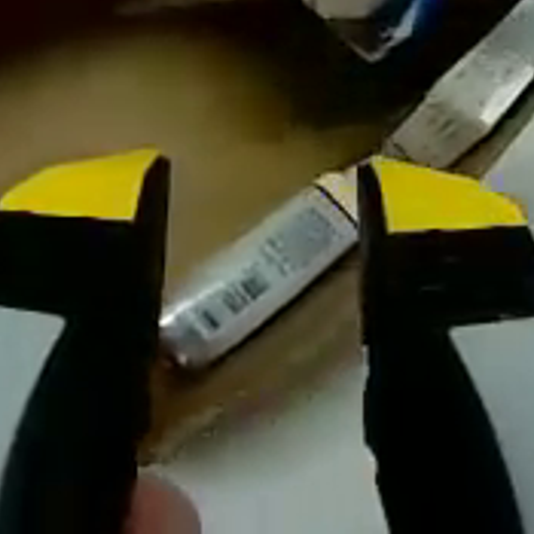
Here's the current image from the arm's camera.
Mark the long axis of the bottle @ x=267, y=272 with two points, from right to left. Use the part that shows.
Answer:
x=363, y=182 and x=166, y=355
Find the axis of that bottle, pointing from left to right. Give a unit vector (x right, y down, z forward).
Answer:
[0.66, -0.63, 0.41]
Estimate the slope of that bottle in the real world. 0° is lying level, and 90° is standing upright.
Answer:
1°
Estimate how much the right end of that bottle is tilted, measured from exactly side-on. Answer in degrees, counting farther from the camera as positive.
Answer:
25
